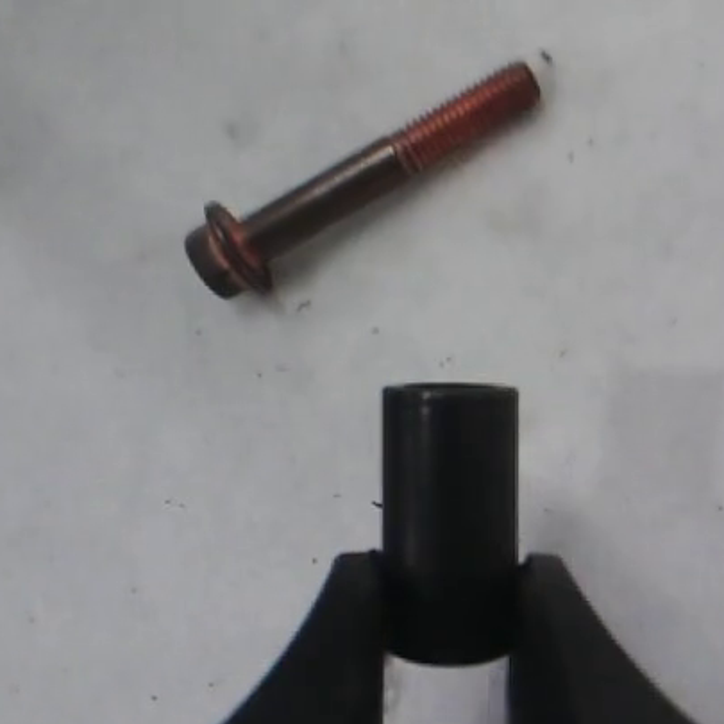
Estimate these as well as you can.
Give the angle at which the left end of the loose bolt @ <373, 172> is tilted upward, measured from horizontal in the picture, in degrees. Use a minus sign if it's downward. -30
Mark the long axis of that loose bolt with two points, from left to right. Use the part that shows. <196, 272> and <553, 69>
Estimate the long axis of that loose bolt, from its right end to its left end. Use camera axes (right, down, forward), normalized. [-0.87, 0.48, 0.11]
